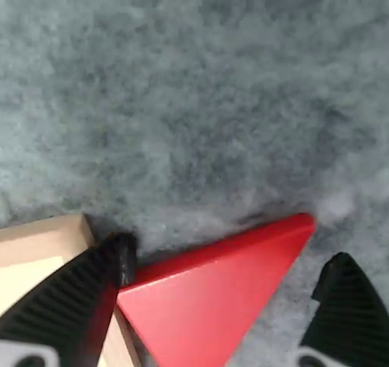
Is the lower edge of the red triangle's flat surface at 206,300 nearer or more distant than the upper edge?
More distant.
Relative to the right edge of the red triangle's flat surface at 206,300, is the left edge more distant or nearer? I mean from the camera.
Nearer.
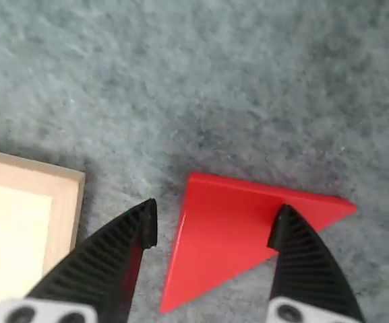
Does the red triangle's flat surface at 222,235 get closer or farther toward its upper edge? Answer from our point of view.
Closer.
